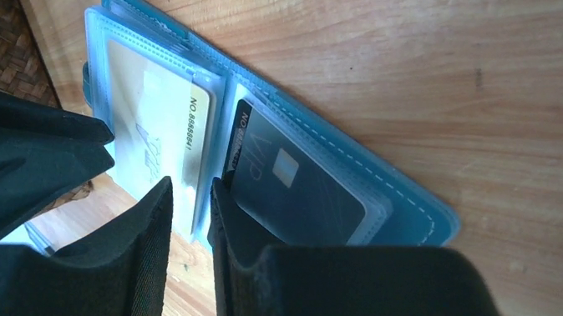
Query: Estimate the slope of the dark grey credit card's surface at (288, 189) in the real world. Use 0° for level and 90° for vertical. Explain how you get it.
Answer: Normal (right, down, forward): (-0.67, 0.29, -0.69)
Up: (-0.61, 0.40, -0.69)
Result: 7°.
